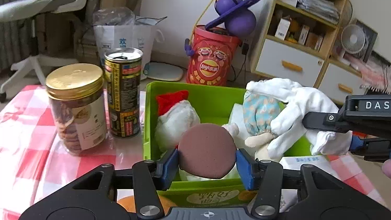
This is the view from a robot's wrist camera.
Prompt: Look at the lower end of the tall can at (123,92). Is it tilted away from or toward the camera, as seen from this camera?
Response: Away.

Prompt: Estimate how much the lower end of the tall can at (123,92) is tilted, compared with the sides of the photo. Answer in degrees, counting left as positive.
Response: -2

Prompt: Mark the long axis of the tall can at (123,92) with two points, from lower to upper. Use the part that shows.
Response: (125,137) and (123,48)

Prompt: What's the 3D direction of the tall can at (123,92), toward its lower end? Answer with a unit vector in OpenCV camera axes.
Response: (-0.15, 0.84, 0.53)

